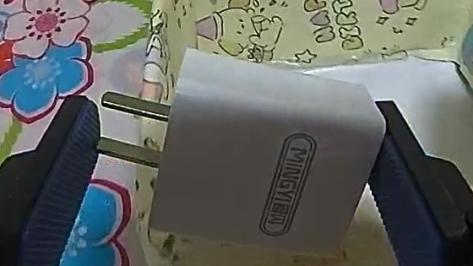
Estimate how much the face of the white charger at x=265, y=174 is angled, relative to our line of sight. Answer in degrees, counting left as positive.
-4
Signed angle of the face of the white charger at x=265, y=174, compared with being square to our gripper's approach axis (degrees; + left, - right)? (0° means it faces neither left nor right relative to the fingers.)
2
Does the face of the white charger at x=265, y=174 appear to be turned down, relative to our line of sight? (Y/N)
Y
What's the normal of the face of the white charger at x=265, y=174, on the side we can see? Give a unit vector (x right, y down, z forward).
[0.00, 0.44, -0.90]
